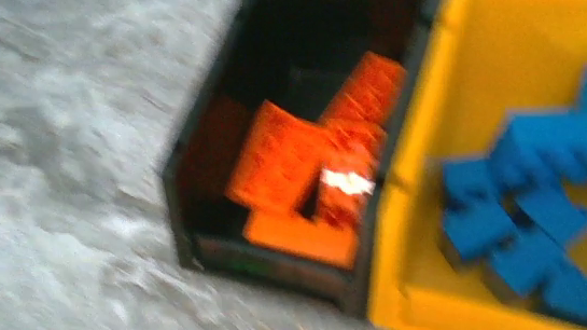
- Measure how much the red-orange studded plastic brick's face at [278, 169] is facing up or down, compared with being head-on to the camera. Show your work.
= Normal (right, down, forward): x=-0.25, y=-0.52, z=-0.81
Result: up by 32°
